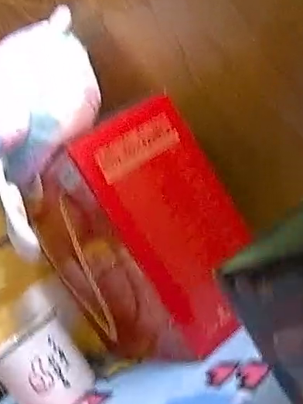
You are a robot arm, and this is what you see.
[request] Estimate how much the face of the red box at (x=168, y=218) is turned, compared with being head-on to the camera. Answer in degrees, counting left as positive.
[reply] -24
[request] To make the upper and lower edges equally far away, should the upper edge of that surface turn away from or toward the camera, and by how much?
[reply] turn it toward the camera by 11 degrees
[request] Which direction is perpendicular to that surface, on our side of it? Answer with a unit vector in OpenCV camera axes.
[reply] [0.38, -0.20, -0.90]
